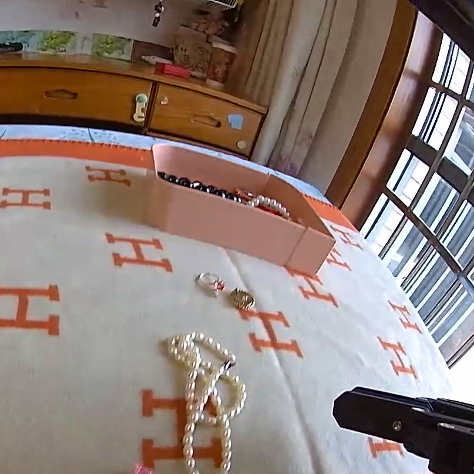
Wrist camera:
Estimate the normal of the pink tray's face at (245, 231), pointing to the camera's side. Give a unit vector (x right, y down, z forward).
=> [0.17, 0.52, -0.84]
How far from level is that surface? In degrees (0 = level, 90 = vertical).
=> 90°
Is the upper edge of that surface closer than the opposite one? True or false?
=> true
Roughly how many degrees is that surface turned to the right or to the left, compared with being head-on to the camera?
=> to the right by 13°
